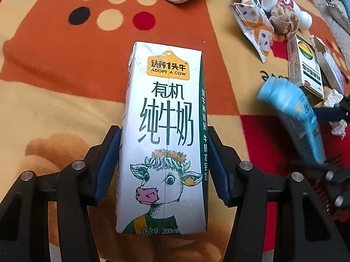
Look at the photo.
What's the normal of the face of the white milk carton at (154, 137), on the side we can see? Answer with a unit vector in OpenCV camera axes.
x=0.23, y=-0.22, z=-0.95
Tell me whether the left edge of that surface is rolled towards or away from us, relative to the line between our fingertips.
towards
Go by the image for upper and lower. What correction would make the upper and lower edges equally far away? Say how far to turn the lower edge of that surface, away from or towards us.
turn it away from us by 11°
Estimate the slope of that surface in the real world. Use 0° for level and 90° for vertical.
1°
